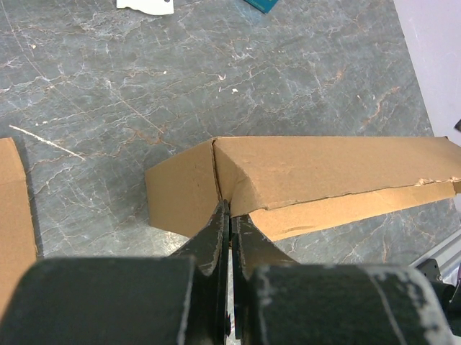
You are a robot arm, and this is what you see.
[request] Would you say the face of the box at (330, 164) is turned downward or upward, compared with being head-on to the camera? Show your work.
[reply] Normal (right, down, forward): x=0.22, y=-0.81, z=-0.54
Result: Upward.
